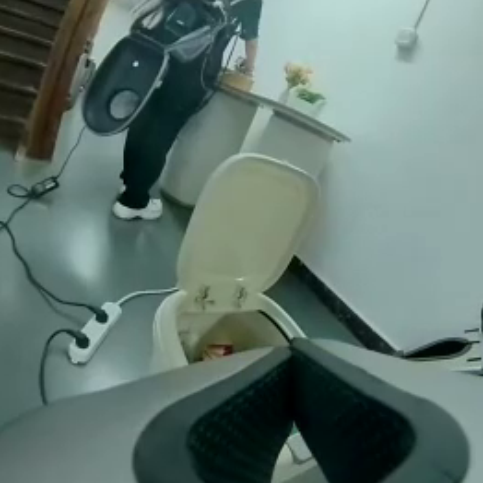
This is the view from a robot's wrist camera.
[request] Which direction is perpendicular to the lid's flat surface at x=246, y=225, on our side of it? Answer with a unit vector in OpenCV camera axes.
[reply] x=0.33, y=0.54, z=-0.77
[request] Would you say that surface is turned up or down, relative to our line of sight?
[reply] down
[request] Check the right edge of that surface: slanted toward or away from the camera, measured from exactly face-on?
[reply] away from the camera
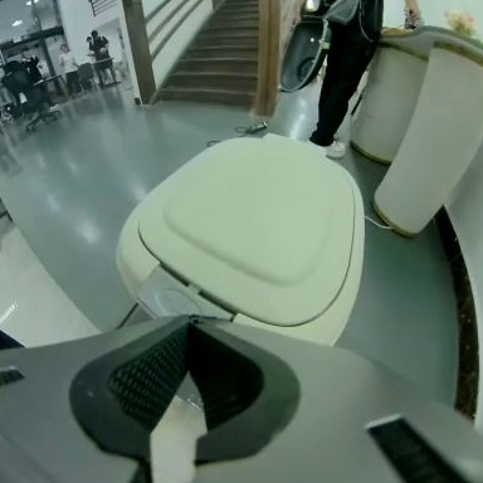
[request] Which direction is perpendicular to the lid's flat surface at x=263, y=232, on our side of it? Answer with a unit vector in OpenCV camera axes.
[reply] x=0.10, y=-0.62, z=-0.78
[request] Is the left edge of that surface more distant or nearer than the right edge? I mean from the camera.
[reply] nearer
